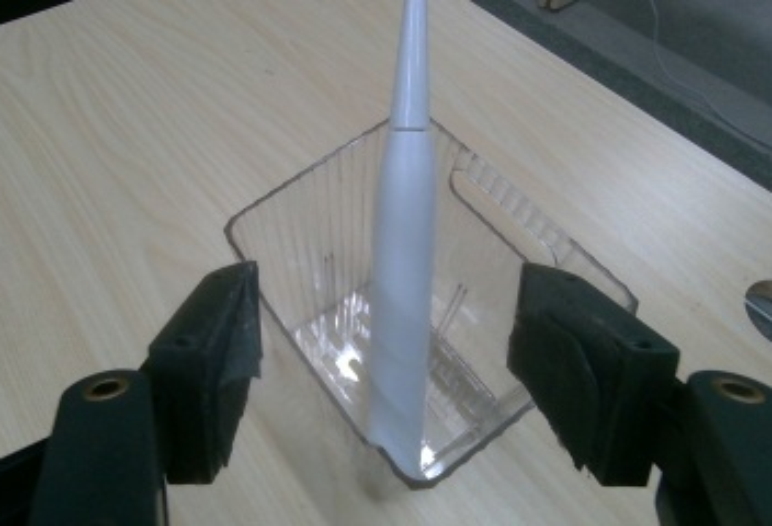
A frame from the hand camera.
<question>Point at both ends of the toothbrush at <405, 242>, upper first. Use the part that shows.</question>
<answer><415, 0> and <394, 474></answer>
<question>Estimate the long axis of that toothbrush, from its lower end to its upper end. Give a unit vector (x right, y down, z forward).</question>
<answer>[0.04, -0.99, -0.17]</answer>
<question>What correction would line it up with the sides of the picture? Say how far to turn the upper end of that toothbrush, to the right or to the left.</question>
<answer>Turn it 2 degrees to the left</answer>
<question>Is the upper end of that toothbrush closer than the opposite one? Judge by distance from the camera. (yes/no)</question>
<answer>Yes</answer>
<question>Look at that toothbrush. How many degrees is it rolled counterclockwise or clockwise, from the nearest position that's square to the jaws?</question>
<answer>1 degree clockwise</answer>
